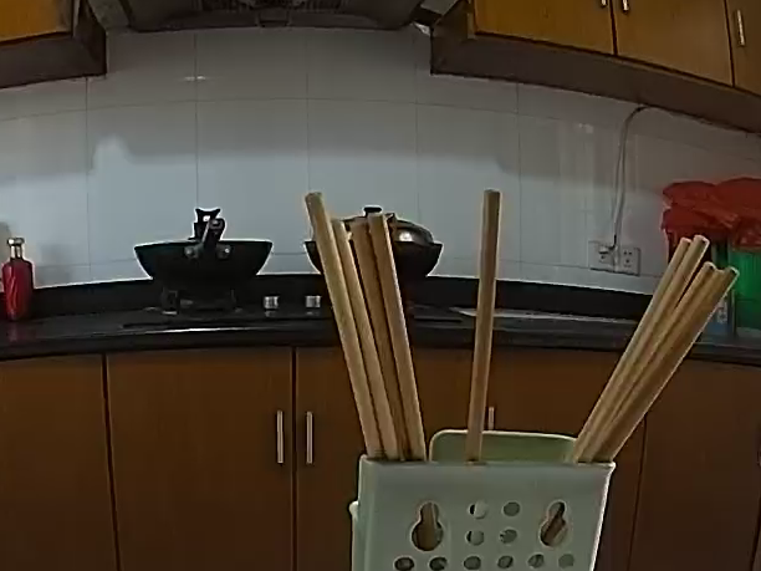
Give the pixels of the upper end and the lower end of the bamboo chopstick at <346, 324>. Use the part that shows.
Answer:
<313, 192> and <375, 458>
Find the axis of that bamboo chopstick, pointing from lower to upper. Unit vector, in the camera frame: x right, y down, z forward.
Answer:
[-0.16, -0.87, -0.47]
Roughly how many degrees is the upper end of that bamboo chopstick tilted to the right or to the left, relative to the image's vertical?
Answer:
Left by 13 degrees.
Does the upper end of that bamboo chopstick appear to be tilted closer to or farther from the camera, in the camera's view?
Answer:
Closer.
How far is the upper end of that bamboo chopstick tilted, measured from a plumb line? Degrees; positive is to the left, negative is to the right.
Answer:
13
